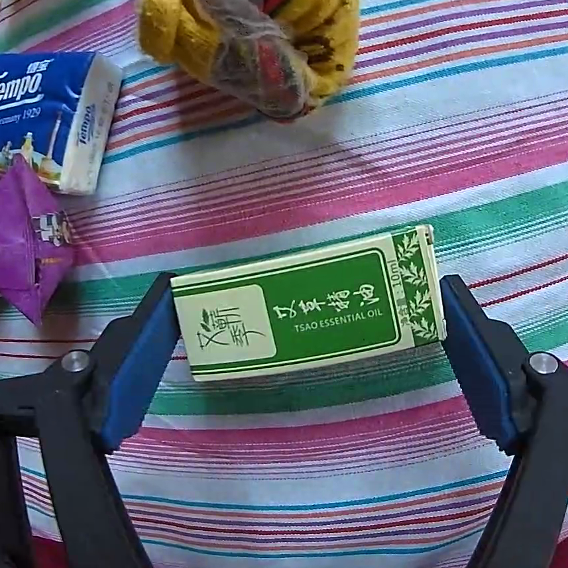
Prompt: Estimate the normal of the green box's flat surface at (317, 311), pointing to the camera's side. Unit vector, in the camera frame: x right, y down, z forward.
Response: [-0.20, 0.08, -0.98]

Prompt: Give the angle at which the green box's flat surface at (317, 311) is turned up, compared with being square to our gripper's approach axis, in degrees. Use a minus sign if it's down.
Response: 26

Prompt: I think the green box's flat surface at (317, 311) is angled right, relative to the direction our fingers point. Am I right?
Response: No

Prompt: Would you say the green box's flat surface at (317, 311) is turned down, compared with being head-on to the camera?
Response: Yes

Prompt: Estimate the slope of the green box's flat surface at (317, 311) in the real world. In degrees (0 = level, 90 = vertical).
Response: 4 degrees

